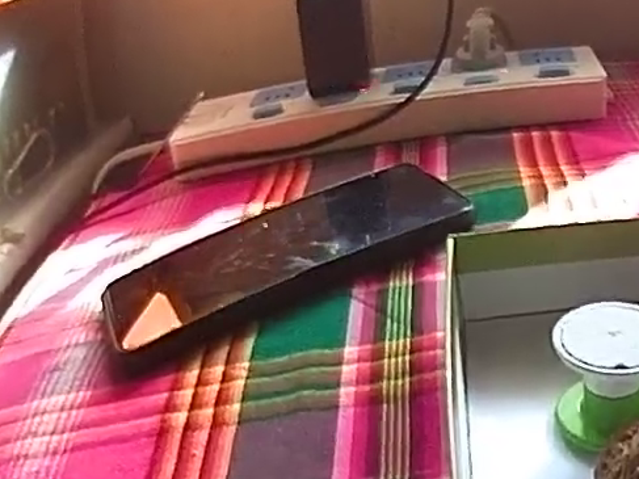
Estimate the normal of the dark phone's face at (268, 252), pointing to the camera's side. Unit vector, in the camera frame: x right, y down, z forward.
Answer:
[-0.21, -0.88, -0.44]
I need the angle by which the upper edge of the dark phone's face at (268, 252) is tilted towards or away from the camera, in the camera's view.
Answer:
away by 63 degrees
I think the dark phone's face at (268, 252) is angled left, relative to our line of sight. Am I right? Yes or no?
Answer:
yes
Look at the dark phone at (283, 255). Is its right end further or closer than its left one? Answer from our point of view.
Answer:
further
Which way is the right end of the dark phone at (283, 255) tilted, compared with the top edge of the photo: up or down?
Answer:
up
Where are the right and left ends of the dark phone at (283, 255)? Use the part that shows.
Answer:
(466, 185) and (108, 338)
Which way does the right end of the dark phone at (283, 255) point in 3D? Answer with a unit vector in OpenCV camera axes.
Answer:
[0.91, -0.34, 0.24]
